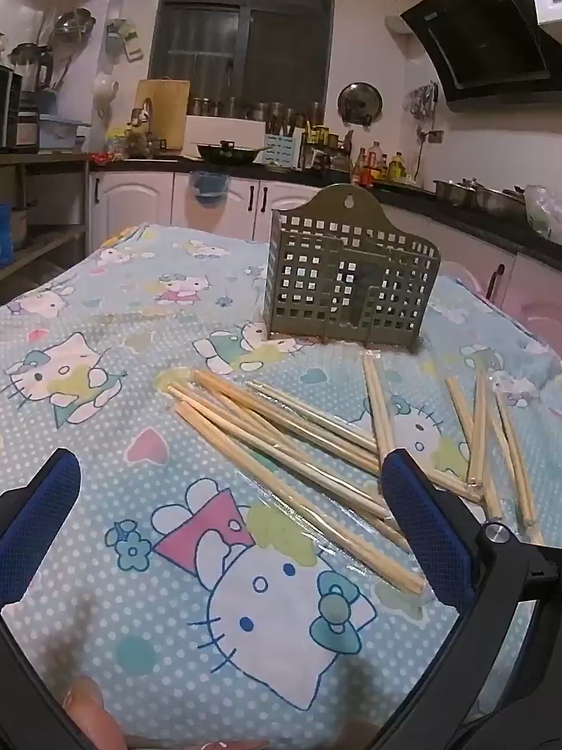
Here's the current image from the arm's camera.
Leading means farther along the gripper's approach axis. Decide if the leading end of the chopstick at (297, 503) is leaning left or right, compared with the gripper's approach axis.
left

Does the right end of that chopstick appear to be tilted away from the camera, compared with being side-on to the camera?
no

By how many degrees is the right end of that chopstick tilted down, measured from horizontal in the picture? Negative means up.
38

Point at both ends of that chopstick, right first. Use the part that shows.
(420, 592) and (177, 404)

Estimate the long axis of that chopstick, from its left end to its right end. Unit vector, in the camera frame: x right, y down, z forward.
(0.74, 0.45, -0.49)

